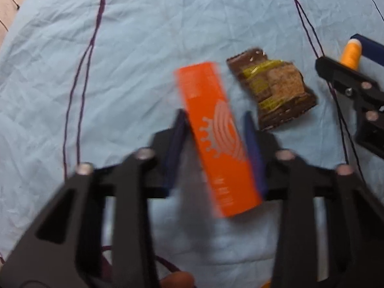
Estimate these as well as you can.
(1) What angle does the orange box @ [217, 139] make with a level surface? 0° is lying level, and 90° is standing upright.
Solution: 3 degrees.
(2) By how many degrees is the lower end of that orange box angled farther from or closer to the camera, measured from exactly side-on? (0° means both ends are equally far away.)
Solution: Closer by 9 degrees.
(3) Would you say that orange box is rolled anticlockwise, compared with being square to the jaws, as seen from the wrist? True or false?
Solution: True.
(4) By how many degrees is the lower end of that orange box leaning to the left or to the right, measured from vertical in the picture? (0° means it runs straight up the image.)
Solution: Right by 18 degrees.
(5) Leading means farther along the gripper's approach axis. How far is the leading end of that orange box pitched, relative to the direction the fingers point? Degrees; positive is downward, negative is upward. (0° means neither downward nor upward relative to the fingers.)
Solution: -46
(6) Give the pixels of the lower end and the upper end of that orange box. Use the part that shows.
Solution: [242, 212] and [194, 64]
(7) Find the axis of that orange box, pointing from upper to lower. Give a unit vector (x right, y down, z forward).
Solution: x=0.26, y=0.95, z=-0.15
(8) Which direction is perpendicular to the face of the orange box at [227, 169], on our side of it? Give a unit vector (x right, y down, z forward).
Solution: x=-0.09, y=-0.17, z=-0.98
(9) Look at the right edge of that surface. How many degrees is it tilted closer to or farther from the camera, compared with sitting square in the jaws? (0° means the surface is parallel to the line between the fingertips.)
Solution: 0 degrees.
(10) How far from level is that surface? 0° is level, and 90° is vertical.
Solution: 7 degrees.
